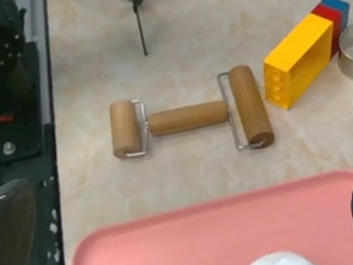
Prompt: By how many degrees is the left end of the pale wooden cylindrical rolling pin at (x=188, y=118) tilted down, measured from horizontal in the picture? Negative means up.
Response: 11

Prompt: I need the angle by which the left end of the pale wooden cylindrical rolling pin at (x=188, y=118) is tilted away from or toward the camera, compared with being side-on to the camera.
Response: toward the camera by 3 degrees

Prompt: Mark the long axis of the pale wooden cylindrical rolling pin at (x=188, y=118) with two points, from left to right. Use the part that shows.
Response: (x=149, y=126) and (x=227, y=110)

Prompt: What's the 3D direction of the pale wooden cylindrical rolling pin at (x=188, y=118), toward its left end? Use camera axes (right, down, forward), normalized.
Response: x=-0.98, y=0.20, z=-0.02

